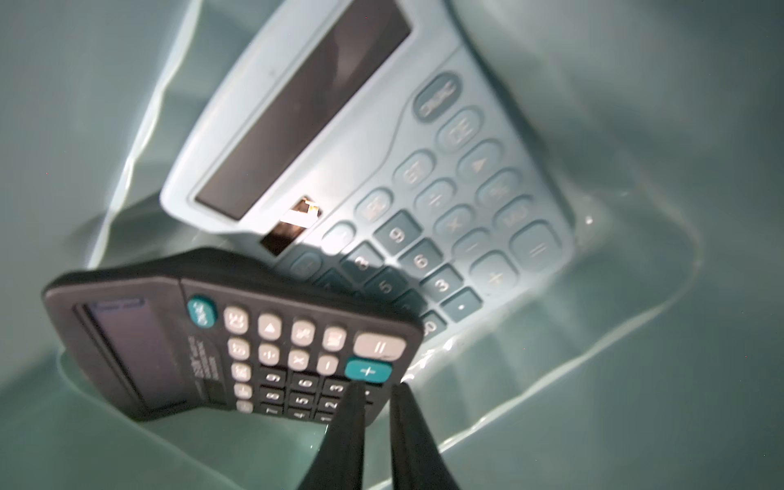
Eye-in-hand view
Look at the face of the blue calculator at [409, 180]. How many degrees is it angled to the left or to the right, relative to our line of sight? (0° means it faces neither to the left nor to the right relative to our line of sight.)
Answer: right by 6 degrees
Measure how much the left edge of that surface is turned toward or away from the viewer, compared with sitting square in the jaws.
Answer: toward by 1 degree
